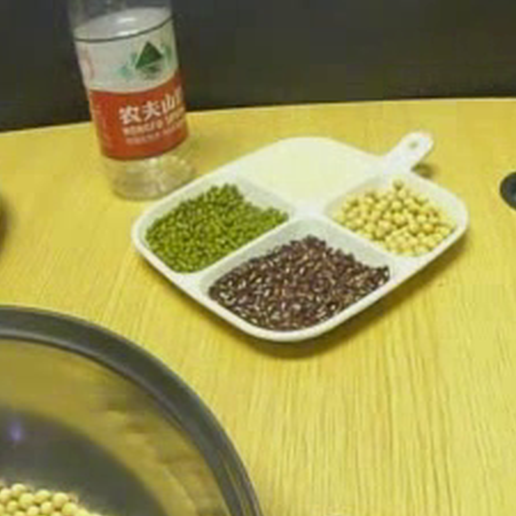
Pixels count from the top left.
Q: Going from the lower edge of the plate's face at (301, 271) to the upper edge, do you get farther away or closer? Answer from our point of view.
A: Farther away.
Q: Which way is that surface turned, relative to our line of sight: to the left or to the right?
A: Left.
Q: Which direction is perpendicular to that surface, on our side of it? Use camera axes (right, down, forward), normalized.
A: x=-0.19, y=-0.76, z=-0.62
